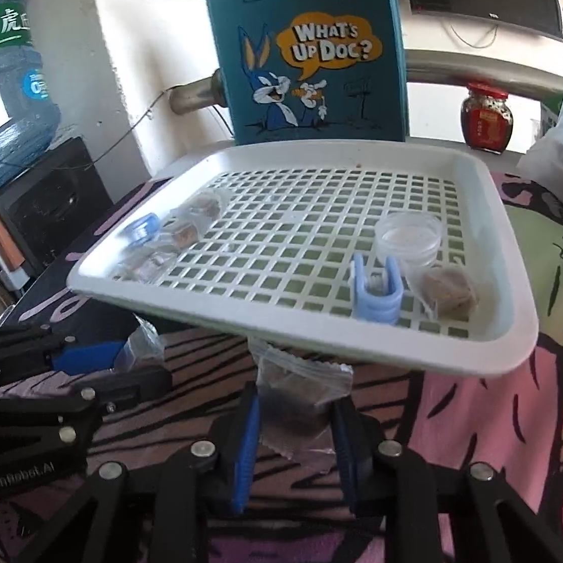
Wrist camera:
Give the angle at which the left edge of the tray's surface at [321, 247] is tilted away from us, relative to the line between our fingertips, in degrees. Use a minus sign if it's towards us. 9
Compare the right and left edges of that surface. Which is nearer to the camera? Right.
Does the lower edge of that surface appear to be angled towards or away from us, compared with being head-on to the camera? Towards.
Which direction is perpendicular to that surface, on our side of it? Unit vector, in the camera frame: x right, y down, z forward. (-0.19, -0.74, -0.64)
